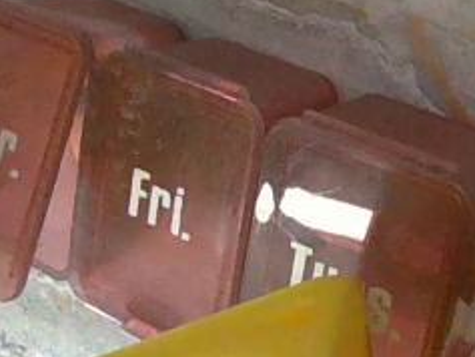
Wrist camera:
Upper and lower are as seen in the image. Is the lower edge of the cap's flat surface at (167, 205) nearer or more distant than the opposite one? More distant.
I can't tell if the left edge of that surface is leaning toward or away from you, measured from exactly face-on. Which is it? Away.
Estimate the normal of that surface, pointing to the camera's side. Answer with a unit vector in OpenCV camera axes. (-0.57, 0.27, -0.77)
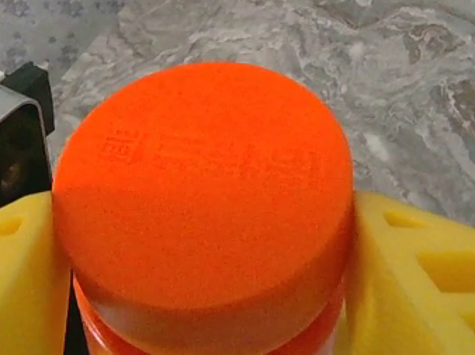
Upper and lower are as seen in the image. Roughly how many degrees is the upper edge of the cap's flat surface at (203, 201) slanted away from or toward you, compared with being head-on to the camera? Away by 31°.
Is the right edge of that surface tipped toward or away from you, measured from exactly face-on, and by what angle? Toward by 5°.
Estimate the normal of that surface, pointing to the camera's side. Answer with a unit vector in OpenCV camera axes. (-0.03, -0.54, -0.84)
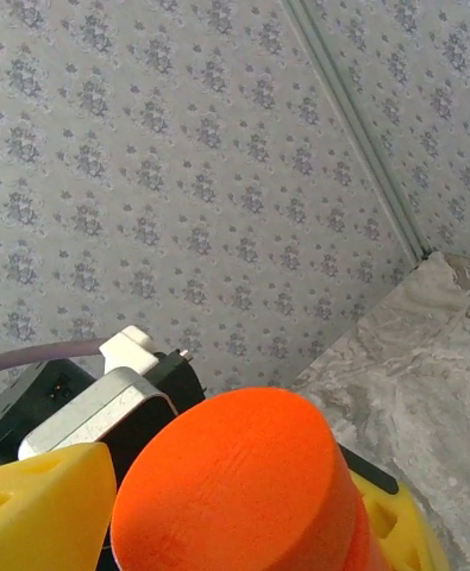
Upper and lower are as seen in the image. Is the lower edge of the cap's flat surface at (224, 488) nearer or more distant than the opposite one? Nearer.
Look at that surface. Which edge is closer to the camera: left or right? Right.
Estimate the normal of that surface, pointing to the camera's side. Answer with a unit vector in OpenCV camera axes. (-0.32, -0.81, -0.50)
